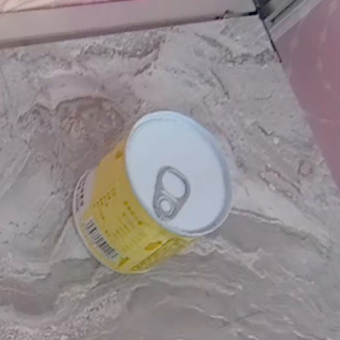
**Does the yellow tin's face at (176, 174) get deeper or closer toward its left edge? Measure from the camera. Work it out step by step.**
Normal (right, down, forward): x=0.59, y=-0.43, z=-0.69
Result: Closer.

